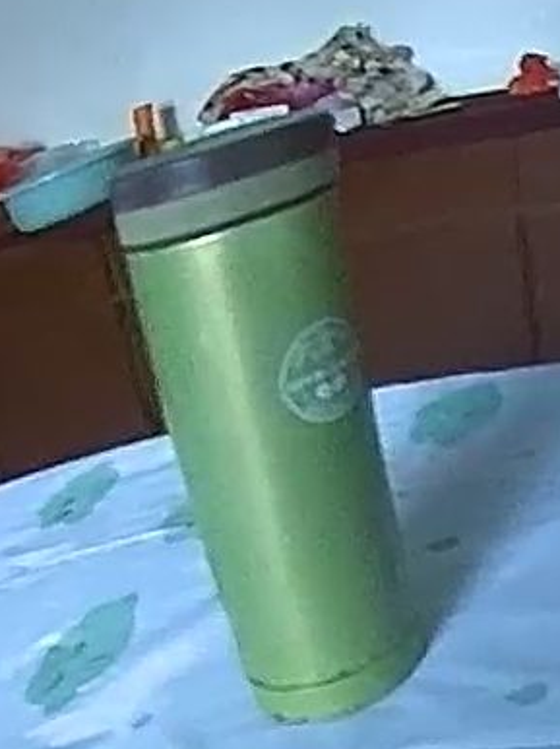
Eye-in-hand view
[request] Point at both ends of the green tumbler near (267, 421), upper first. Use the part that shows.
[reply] (202, 135) and (354, 708)
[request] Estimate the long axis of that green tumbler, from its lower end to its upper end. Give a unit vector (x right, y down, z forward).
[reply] [-0.28, -0.92, -0.28]
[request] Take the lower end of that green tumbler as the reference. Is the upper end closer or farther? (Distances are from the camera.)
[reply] closer
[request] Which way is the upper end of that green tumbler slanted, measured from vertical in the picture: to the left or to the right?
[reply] left
